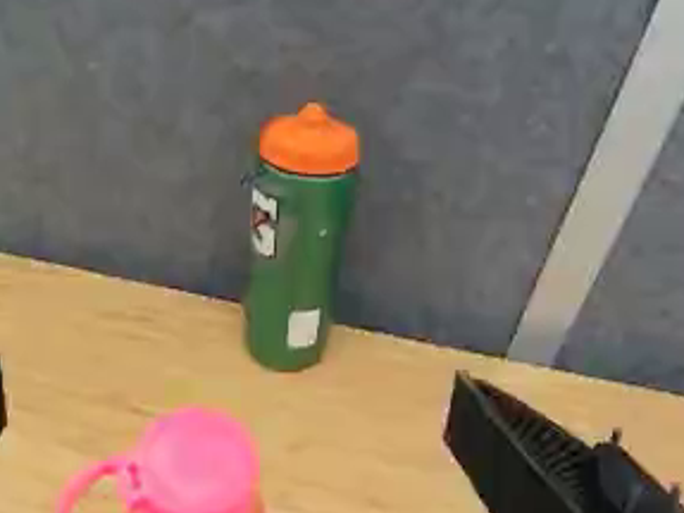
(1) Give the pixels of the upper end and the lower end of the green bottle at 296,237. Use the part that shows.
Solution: 313,103 and 280,369
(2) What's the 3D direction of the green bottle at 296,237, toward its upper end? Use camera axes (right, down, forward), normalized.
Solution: [0.15, -0.85, -0.50]
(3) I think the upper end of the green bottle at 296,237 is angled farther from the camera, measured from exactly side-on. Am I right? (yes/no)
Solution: no
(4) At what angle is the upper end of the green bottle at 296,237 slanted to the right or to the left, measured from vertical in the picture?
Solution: 7 deg right
